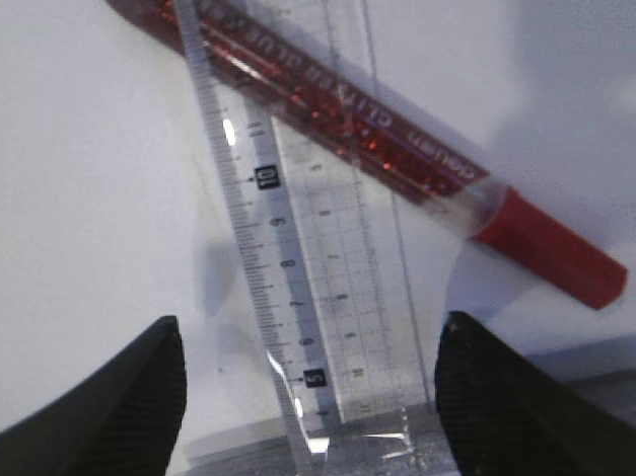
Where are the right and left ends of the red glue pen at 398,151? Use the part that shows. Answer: 618,296 and 191,14
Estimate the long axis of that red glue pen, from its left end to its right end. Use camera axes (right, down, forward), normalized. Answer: x=0.84, y=0.53, z=0.13
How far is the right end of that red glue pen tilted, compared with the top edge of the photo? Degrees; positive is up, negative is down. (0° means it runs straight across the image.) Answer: -33
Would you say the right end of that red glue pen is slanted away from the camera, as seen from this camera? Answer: Yes
